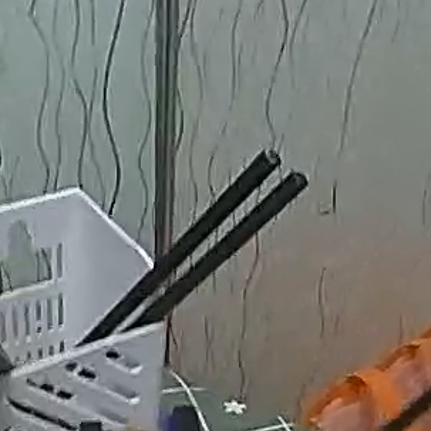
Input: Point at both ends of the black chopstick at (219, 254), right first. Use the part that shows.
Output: (304, 175) and (133, 333)
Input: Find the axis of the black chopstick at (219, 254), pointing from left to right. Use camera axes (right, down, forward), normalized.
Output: [0.65, -0.63, -0.43]
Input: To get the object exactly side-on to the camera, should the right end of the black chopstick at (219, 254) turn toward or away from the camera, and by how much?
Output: turn it 27° away from the camera
